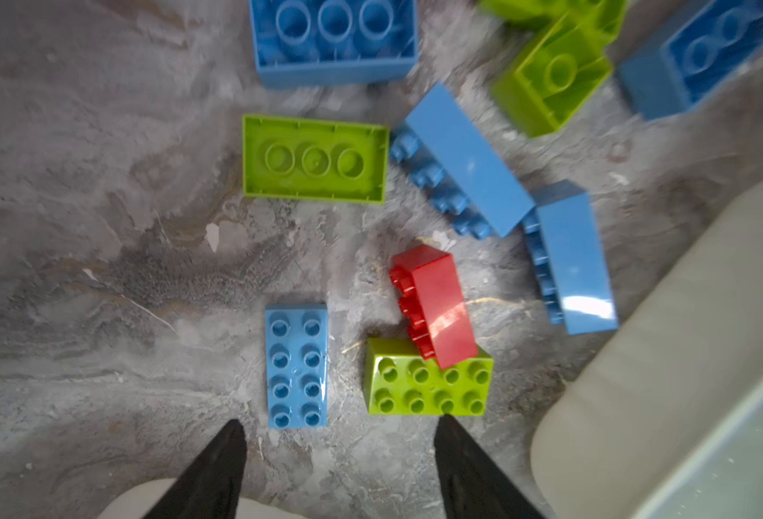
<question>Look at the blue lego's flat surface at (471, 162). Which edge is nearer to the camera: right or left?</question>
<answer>Left.</answer>
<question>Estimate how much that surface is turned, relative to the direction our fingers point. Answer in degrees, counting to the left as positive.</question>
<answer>-3</answer>
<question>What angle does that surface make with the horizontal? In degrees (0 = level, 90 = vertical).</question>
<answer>1°.</answer>
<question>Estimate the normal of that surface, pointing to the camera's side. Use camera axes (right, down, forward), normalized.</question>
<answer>[0.21, 0.20, -0.96]</answer>
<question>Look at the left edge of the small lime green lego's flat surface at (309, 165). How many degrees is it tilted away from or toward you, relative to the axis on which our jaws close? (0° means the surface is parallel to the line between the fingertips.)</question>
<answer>Toward by 7°.</answer>
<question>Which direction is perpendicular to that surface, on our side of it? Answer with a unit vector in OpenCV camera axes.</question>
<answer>[0.28, 0.19, -0.94]</answer>
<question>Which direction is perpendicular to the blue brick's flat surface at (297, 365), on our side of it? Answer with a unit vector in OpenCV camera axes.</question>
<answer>[0.24, 0.19, -0.95]</answer>
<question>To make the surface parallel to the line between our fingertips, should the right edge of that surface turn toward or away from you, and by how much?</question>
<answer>Turn it toward me by 5°.</answer>
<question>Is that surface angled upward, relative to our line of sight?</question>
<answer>No.</answer>
